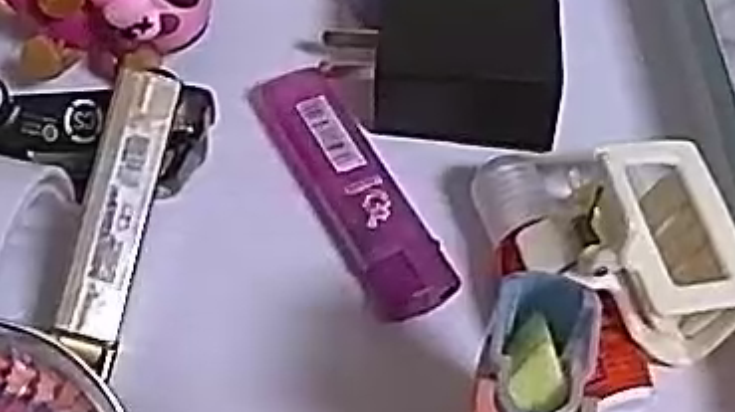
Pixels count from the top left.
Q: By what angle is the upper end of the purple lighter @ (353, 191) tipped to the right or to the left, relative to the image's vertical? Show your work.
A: Ends: upper (279, 71); lower (427, 312)
Result: 32° to the left
